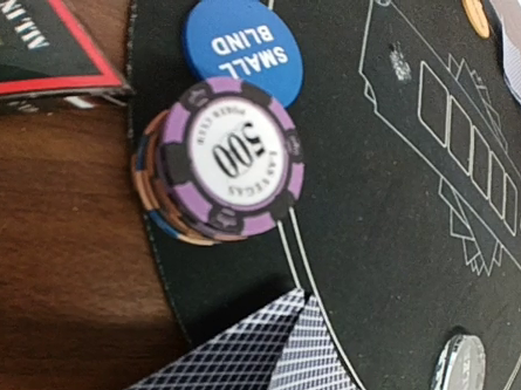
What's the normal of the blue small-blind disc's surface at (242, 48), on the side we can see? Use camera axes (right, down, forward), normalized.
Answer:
[0.59, -0.15, -0.79]
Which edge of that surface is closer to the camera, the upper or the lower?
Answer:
Lower
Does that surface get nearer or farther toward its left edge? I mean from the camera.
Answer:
Nearer
